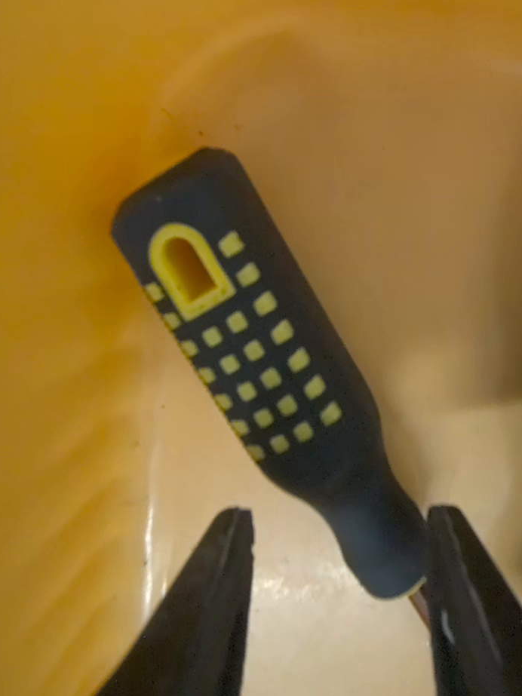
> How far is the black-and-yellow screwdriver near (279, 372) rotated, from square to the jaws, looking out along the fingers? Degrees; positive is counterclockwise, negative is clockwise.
32
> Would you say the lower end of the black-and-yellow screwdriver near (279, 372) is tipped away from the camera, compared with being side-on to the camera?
Yes.
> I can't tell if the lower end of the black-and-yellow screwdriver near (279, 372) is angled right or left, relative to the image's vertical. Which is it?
Right.
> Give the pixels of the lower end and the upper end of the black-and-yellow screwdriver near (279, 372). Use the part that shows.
(413, 591) and (158, 176)
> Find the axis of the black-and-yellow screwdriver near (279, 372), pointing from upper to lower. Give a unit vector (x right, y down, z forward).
x=0.54, y=0.80, z=0.25
